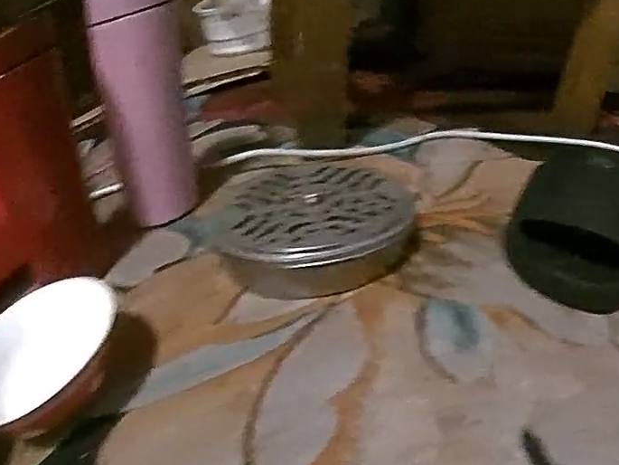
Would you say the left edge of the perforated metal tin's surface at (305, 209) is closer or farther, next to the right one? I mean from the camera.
farther
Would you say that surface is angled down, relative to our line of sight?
no
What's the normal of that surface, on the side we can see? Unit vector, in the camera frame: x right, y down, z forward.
(-0.07, -0.84, -0.53)
